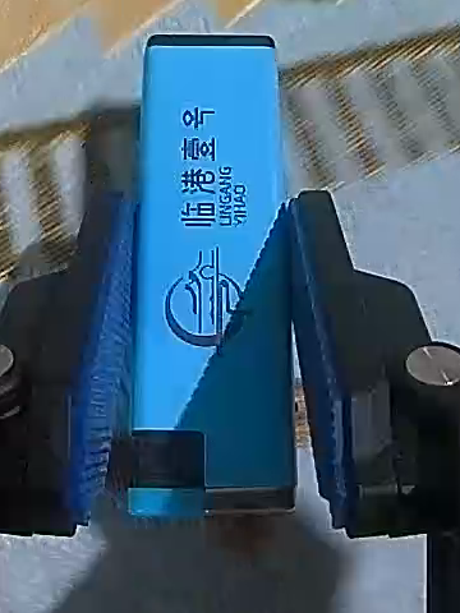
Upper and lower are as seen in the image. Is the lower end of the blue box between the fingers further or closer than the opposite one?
Closer

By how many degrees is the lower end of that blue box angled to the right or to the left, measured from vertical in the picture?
To the right by 1 deg

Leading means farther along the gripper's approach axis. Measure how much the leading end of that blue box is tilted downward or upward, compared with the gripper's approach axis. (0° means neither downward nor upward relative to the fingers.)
Upward by 37 deg

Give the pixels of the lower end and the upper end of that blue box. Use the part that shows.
(216, 516) and (210, 34)

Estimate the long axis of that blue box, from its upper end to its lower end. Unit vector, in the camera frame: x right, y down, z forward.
[0.02, 0.96, -0.28]

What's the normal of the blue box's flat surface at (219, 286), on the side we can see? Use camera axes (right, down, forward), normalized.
[0.07, -0.28, -0.96]

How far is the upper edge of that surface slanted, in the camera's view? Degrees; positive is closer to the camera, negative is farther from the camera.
-18

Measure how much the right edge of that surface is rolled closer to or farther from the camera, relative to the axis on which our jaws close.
Farther from the camera by 2 deg

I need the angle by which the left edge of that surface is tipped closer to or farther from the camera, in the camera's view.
Closer to the camera by 4 deg

